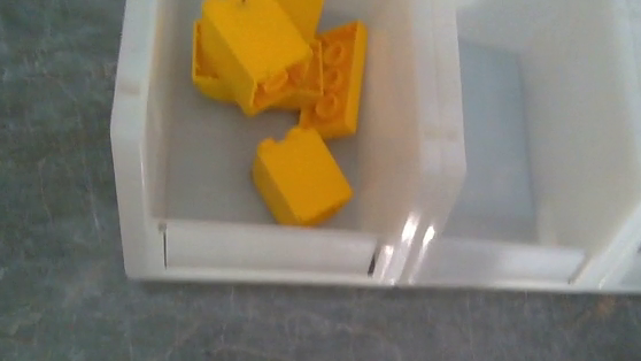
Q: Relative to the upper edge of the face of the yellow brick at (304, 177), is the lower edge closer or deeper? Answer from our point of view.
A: Closer
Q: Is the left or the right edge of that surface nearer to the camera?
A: The left edge
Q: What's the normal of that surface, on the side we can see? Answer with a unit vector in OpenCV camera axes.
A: x=0.23, y=-0.32, z=-0.92
